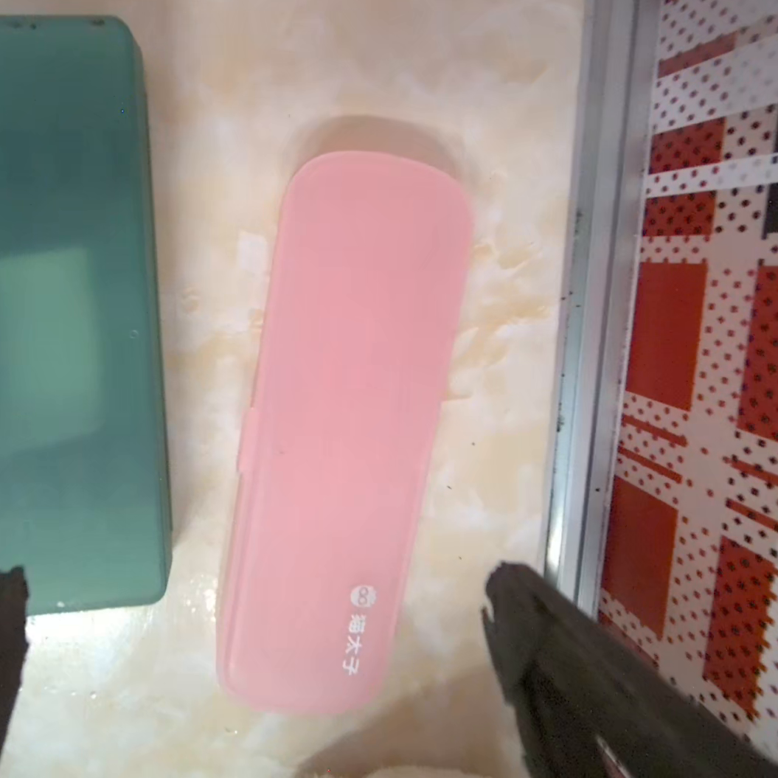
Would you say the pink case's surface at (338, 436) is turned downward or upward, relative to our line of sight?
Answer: down
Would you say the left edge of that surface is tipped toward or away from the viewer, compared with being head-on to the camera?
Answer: toward
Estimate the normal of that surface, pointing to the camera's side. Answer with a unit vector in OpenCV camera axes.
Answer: [0.34, 0.23, -0.91]
